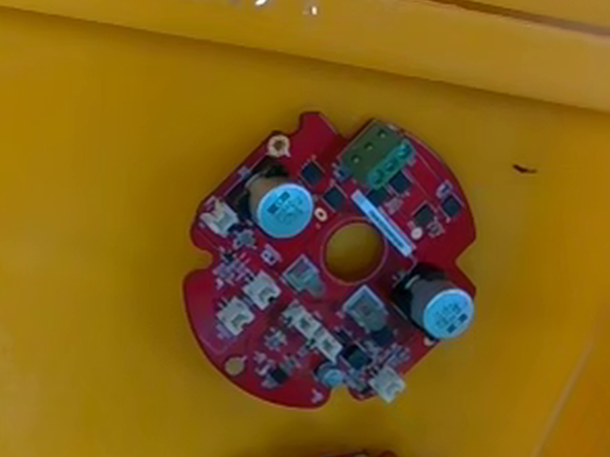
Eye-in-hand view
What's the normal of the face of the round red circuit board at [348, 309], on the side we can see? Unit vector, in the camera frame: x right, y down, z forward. (0.33, 0.33, -0.88)
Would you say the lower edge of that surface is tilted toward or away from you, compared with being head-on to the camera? away
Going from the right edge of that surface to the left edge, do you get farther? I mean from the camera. no
